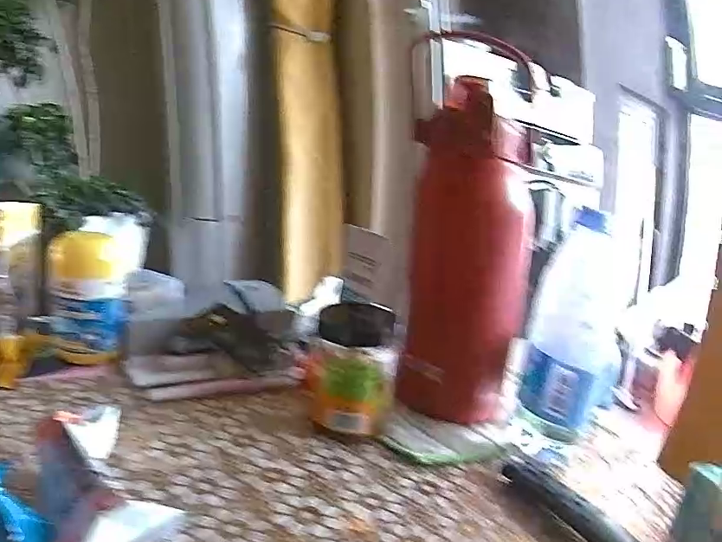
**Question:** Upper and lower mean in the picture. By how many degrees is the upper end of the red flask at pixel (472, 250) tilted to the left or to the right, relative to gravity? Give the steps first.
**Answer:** Ends: upper (476, 75); lower (445, 424)
Axis, lower to upper (right, down, forward): (0.12, -0.98, -0.14)
Up: (0.12, -0.97, -0.23)
Result: Left by 1°.

